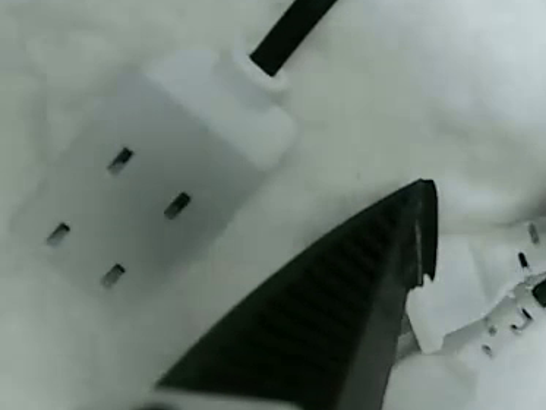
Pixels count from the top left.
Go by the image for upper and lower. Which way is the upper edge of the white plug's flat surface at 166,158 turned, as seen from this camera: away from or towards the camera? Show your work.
Normal (right, down, forward): (-0.32, 0.45, -0.83)
Result: towards

